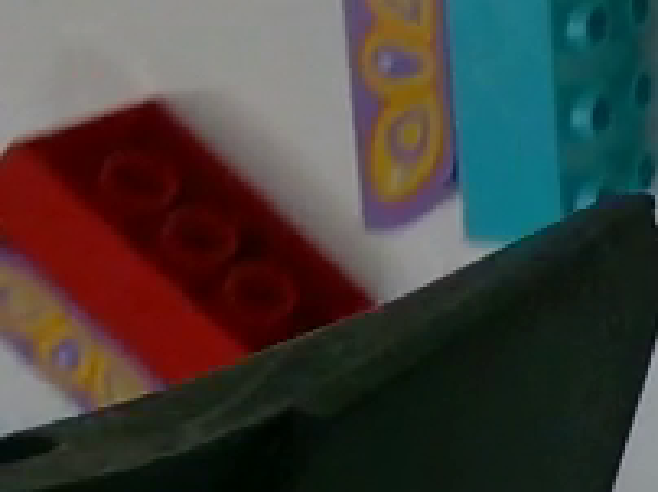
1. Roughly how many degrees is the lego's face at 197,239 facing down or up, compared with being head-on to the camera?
Up by 42 degrees
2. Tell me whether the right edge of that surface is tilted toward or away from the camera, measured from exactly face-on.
Away
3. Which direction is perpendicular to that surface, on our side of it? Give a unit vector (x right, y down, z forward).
(0.43, -0.62, -0.66)
